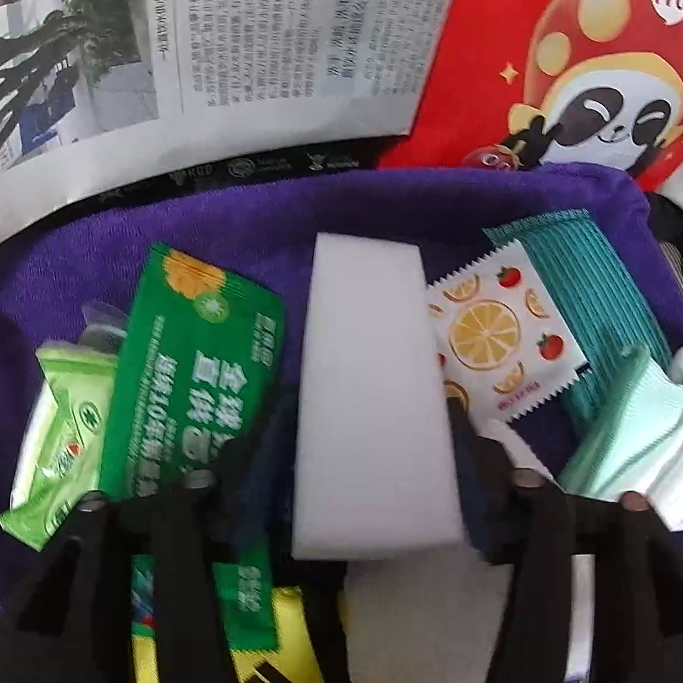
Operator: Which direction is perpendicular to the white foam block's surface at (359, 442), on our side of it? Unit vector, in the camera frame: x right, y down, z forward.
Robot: x=0.17, y=-0.38, z=-0.91
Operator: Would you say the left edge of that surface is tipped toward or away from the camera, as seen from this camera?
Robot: toward
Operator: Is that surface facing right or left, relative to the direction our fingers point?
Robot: right
